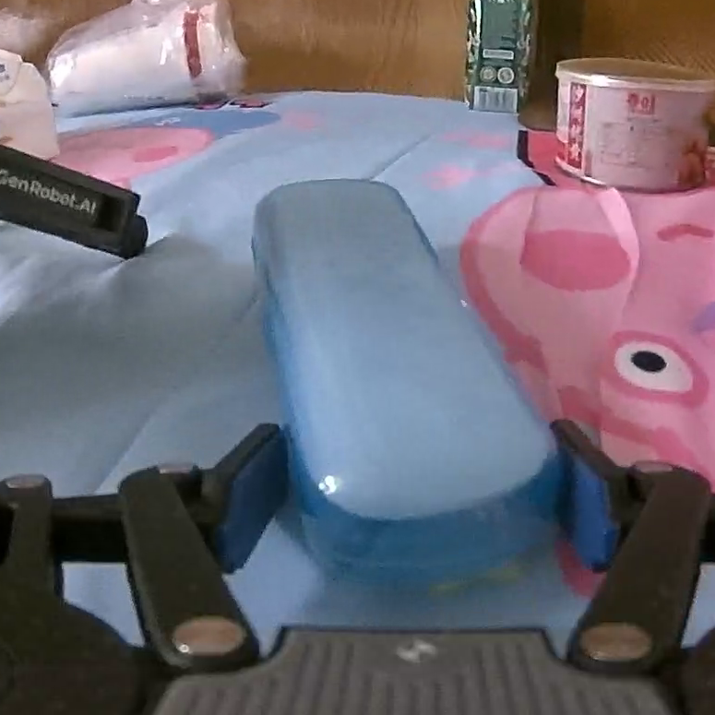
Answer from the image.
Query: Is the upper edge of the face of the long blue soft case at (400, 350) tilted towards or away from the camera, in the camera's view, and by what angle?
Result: 52 deg away
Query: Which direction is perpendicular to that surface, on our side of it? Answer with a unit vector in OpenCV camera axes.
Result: [-0.05, -0.79, -0.62]
